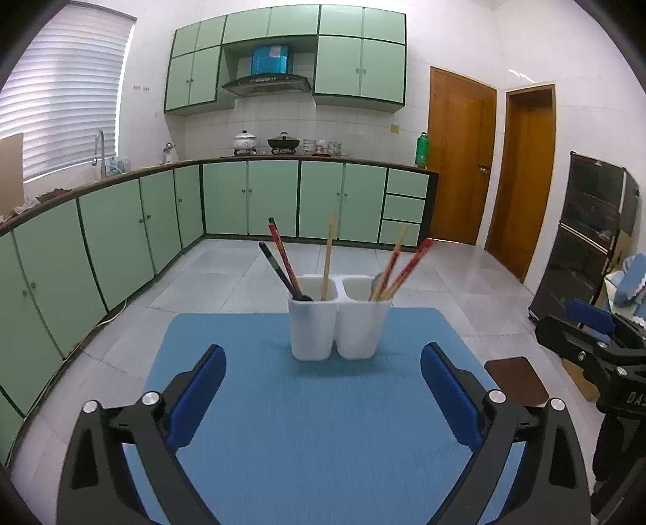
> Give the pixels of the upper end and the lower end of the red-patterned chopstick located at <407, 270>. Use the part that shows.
<431, 238> and <382, 302>
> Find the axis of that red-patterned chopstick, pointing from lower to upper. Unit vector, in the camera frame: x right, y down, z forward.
x=0.46, y=-0.76, z=-0.46
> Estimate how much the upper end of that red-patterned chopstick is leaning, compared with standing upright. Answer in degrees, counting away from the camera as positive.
5
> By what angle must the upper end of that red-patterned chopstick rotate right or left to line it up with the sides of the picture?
turn it left by 38 deg
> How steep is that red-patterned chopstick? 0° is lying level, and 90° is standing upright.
66 deg
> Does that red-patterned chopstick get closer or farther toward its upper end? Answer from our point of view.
closer
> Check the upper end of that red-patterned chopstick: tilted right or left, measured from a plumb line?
right
